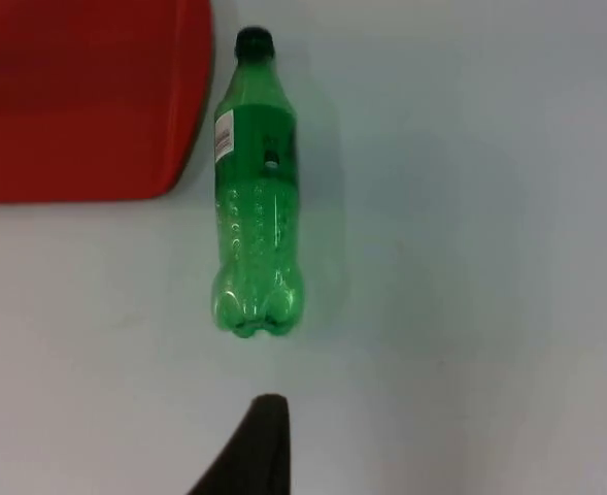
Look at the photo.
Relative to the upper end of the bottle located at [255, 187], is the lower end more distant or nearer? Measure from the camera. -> nearer
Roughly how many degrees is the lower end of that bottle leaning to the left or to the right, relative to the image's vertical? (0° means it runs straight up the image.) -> 1 degree right
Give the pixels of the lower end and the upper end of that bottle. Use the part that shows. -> [258, 337] and [251, 27]
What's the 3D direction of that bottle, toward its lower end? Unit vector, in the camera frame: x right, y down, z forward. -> x=0.04, y=0.94, z=-0.34
